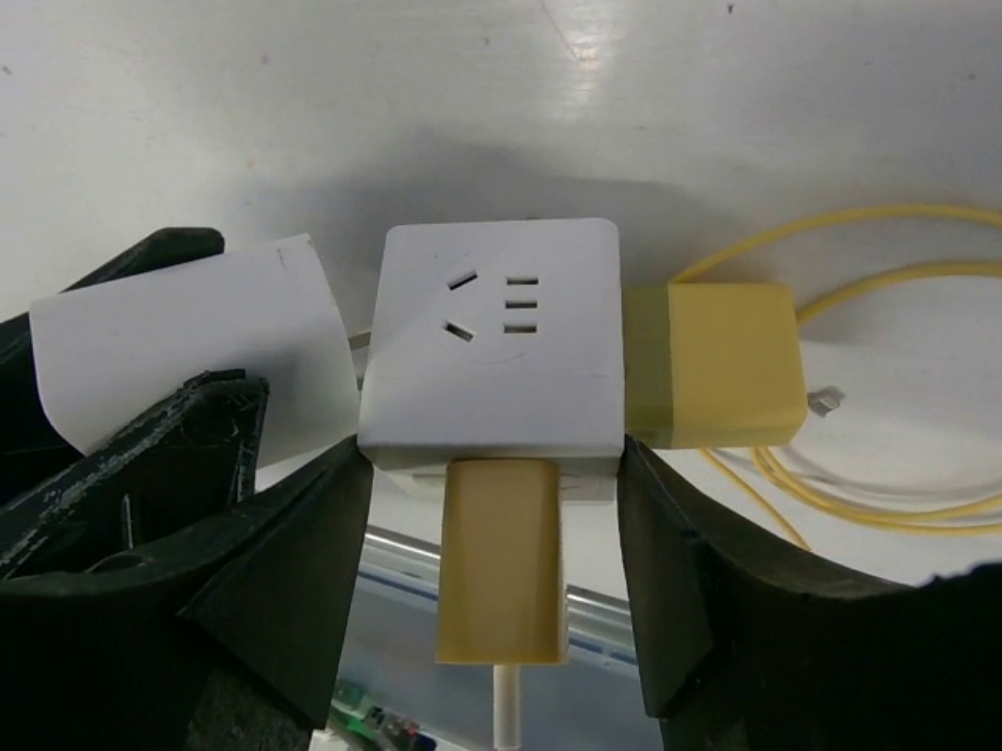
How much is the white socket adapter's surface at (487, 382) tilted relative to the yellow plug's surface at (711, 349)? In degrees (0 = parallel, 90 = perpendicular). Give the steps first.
Normal (right, down, forward): [-0.09, -0.45, -0.89]
Other normal: [-0.08, -0.38, -0.92]
Result: 4°
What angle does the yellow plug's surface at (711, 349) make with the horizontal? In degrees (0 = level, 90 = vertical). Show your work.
Normal (right, down, forward): [-0.08, -0.38, -0.92]
Up: [-0.37, 0.68, -0.63]
Result: 69°
